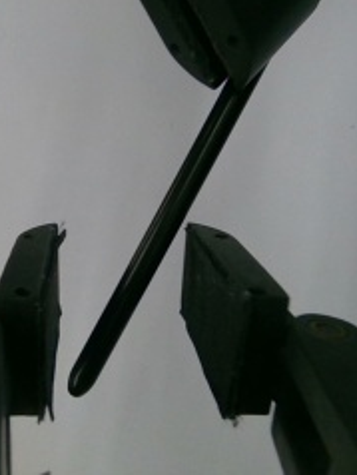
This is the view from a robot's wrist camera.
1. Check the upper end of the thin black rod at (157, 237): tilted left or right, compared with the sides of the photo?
Right
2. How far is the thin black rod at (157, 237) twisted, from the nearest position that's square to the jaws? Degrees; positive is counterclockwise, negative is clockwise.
-28
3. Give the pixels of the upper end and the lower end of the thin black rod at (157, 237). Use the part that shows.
(247, 69) and (73, 394)
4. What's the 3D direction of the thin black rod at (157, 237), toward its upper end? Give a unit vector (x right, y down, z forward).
x=0.47, y=-0.88, z=0.01
